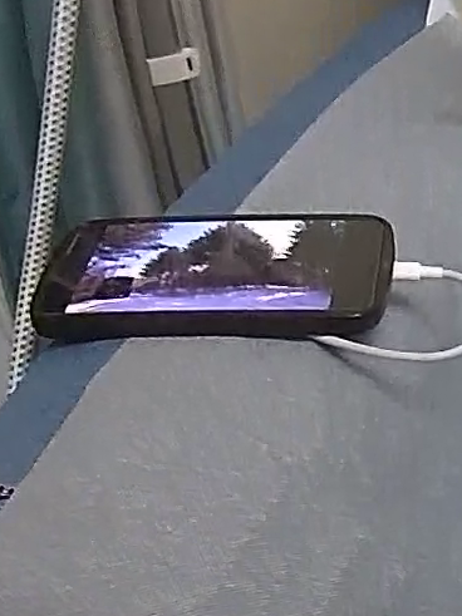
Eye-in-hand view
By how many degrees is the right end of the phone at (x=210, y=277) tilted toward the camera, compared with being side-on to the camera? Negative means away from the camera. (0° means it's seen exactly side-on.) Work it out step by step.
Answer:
Ends: right (x=393, y=277); left (x=30, y=283)
Axis, left to right (right, down, forward): [0.98, 0.01, -0.21]
Result: 14
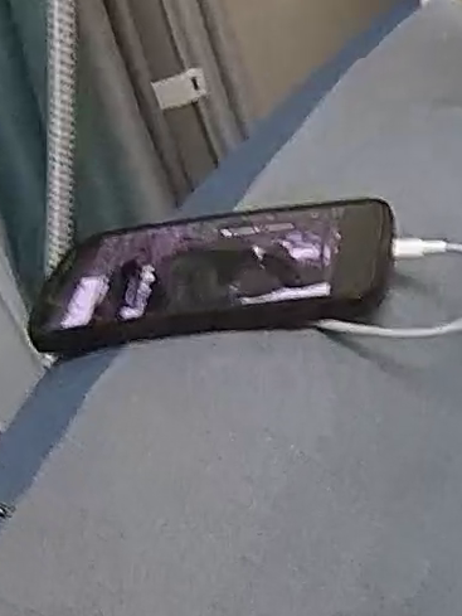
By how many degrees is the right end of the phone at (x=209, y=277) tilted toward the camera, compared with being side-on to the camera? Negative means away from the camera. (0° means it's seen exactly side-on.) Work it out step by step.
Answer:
Ends: right (x=395, y=248); left (x=27, y=313)
Axis, left to right (right, down, forward): [0.97, -0.14, -0.21]
Result: 14
